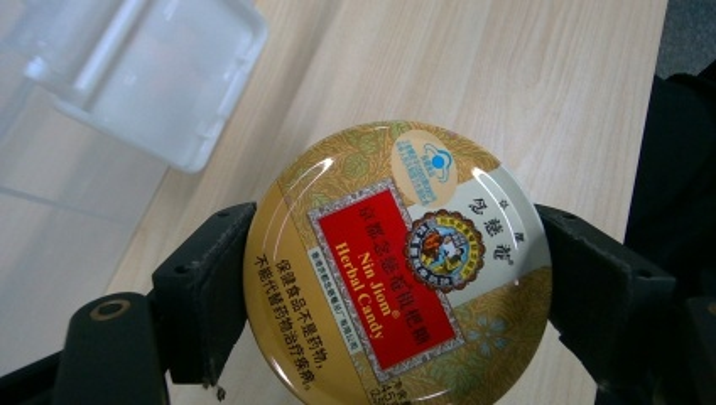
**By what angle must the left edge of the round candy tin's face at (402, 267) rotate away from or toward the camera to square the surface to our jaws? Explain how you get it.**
Normal (right, down, forward): x=0.01, y=-0.10, z=-0.99
Line between the fingertips: x=1.00, y=0.00, z=0.00
Result: 0 degrees

